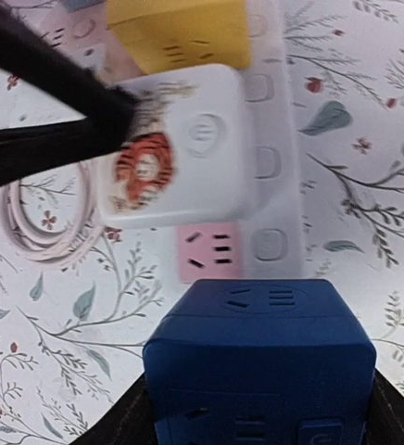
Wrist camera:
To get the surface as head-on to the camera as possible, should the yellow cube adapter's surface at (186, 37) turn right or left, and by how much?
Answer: Turn it 3 degrees left.
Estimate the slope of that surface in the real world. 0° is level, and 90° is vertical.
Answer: 88 degrees.
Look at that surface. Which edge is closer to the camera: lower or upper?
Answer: Upper.
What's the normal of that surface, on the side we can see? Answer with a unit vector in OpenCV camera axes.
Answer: [0.10, 0.99, -0.06]
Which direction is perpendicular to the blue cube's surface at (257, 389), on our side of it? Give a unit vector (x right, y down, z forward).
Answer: [-0.18, 0.06, -0.98]
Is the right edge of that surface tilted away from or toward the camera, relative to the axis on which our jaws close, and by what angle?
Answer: 1 degree toward.
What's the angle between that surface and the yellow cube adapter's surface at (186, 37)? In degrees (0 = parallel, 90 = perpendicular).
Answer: 84 degrees.
